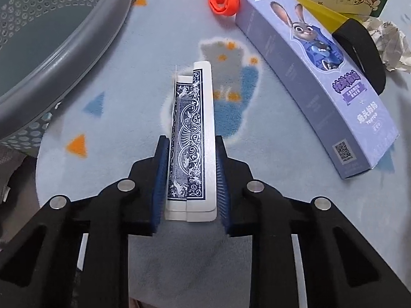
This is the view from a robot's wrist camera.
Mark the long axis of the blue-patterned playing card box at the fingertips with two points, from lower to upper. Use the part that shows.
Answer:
(193, 222) and (193, 60)
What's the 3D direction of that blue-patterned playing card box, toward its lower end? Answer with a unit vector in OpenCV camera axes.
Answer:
(0.02, 0.97, -0.25)
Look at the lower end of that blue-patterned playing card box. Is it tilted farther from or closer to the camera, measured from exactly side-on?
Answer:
Closer
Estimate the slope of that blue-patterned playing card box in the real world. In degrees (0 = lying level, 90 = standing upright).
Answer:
1°
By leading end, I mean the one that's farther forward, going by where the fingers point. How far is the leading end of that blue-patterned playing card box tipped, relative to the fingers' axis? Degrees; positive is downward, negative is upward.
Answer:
-44
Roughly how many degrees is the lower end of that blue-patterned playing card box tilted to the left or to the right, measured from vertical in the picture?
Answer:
0°
